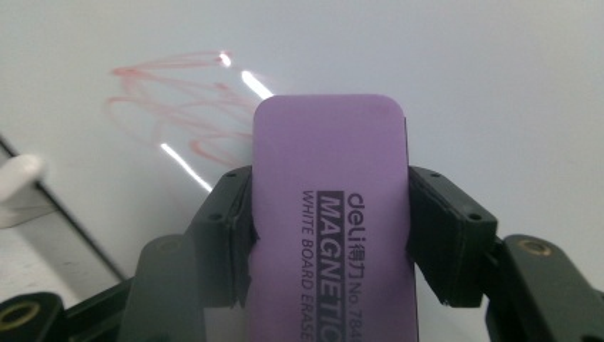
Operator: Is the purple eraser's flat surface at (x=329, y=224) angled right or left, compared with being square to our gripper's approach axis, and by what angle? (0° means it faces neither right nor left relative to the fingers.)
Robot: left by 2 degrees
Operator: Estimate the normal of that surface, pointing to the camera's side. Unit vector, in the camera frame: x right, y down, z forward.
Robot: [-0.03, -0.13, -0.99]
